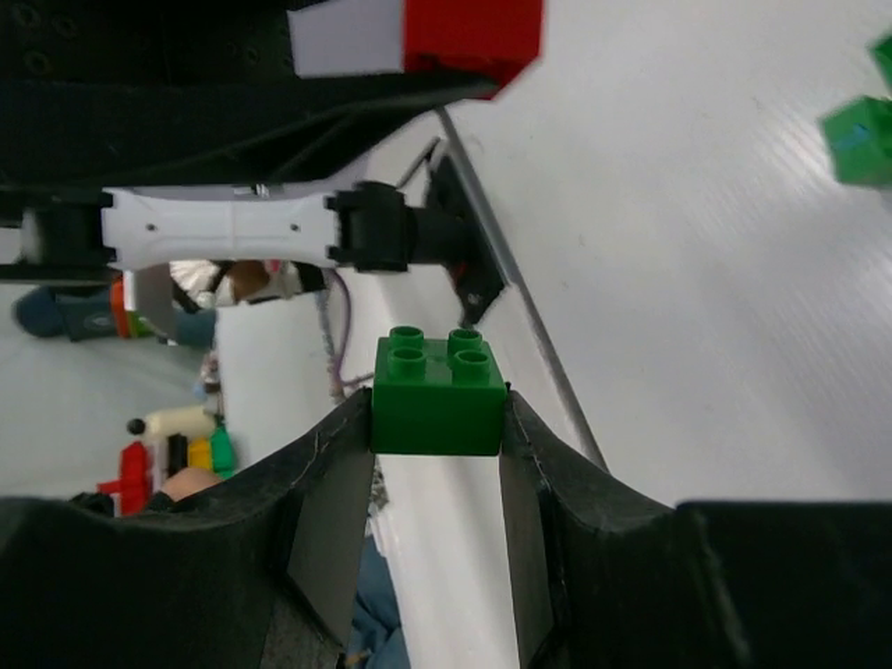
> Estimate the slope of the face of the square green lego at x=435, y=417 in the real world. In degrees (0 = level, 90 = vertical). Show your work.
Normal (right, down, forward): (0.02, 0.36, -0.93)
Up: (-0.90, 0.06, -0.43)
Result: 66 deg
